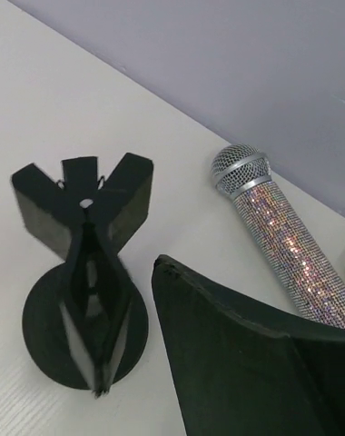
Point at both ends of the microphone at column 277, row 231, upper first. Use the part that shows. column 225, row 147 and column 338, row 330
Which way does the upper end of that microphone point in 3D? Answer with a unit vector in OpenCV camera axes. (-0.45, -0.88, 0.16)
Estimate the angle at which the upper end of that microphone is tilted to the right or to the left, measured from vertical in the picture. 32 degrees to the left
